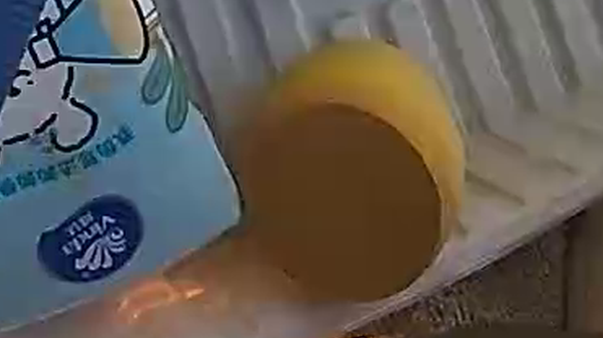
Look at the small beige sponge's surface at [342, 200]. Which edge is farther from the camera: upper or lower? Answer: The lower edge.
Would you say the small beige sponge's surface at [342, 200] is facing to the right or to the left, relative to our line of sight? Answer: To the left.
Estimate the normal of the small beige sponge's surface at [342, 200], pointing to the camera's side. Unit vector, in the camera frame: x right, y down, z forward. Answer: x=-0.29, y=0.26, z=-0.92
